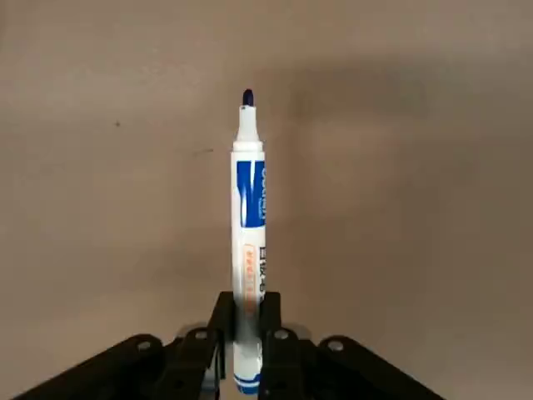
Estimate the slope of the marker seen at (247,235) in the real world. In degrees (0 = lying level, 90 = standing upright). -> 12 deg
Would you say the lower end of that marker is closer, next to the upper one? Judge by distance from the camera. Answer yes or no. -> no
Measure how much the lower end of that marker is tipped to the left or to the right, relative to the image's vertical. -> 0 deg
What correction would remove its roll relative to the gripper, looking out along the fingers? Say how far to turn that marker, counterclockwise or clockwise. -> turn it CCW by 1 deg
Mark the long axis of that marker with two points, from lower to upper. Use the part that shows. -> (247,394) and (248,89)
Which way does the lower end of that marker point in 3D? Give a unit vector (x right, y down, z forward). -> (-0.01, 1.00, 0.09)
